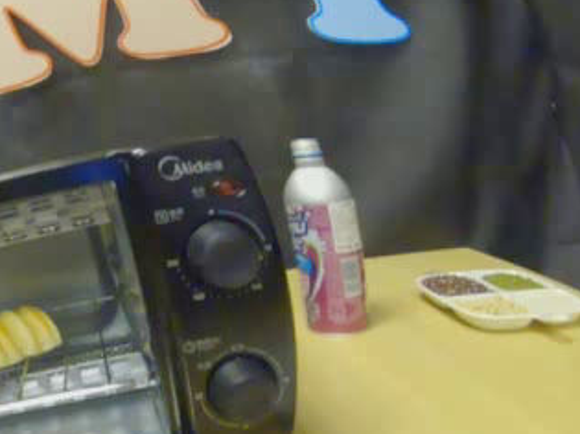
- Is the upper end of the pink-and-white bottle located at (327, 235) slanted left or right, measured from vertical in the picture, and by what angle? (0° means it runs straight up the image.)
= 12° left
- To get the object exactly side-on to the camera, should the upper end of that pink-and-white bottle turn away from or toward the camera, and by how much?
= turn it 4° away from the camera
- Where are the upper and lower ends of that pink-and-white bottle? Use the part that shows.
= (301, 138) and (343, 334)
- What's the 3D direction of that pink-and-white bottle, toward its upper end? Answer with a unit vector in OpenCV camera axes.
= [-0.16, -0.99, -0.03]
